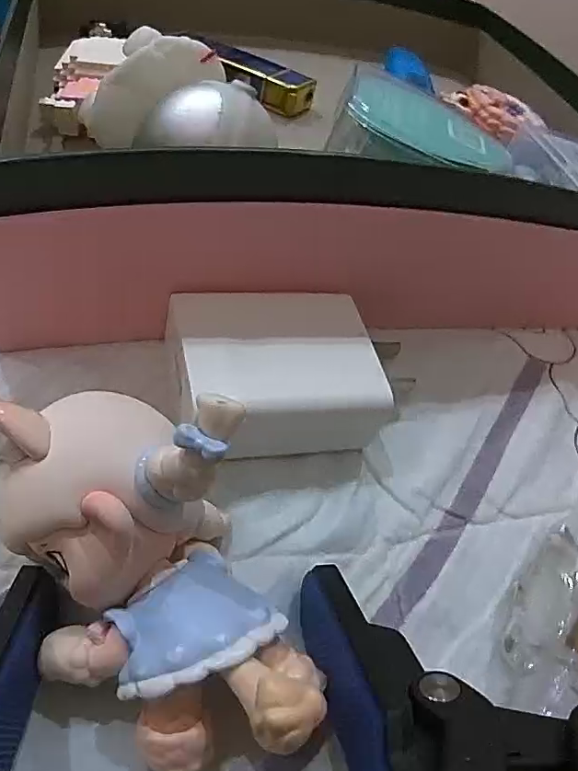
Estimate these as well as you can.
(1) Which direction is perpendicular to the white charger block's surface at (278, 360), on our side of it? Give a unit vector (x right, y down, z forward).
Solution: (0.26, -0.57, -0.78)
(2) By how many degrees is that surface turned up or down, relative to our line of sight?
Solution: up by 39 deg
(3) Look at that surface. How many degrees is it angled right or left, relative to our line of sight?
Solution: right by 18 deg
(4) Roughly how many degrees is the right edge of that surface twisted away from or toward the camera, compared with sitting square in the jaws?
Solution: away from the camera by 5 deg
